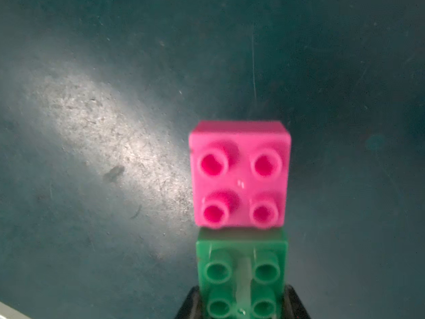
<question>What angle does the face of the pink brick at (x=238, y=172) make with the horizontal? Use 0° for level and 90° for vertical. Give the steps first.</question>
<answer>Normal (right, down, forward): [-0.10, 0.18, -0.98]
Up: [-0.08, 0.29, -0.95]
Result: 7 degrees.</answer>
